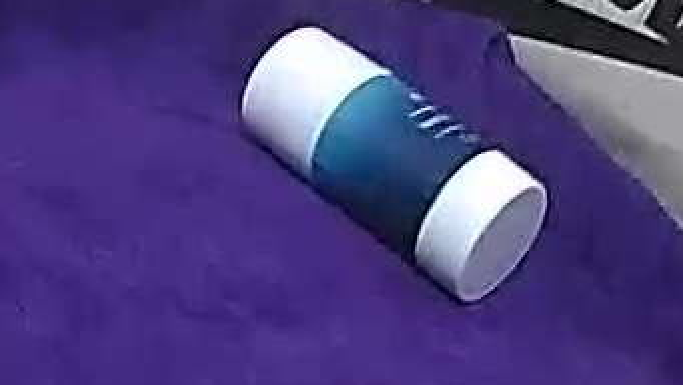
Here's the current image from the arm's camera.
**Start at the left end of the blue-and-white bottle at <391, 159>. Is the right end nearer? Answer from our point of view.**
yes

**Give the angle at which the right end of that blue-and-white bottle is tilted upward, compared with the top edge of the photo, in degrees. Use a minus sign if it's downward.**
-36

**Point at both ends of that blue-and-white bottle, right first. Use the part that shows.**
<522, 261> and <254, 64>

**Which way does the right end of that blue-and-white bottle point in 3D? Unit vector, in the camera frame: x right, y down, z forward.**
[0.73, 0.54, -0.42]

